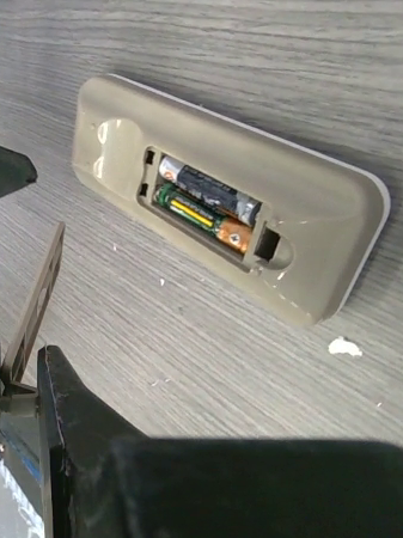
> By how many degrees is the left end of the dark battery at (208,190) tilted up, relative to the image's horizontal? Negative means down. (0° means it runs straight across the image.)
28
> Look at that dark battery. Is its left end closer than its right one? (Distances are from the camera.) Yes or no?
No
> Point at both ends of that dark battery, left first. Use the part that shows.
(159,164) and (259,217)
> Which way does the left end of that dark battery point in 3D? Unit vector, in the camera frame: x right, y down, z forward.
[-0.69, -0.50, 0.52]
